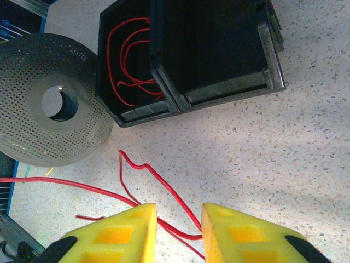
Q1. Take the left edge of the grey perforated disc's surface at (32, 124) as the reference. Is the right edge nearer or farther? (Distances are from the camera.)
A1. Farther

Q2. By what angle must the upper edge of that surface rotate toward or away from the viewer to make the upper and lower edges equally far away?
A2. Turn it away from the viewer by 9 degrees

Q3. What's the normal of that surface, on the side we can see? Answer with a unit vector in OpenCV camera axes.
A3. x=0.76, y=0.17, z=-0.63

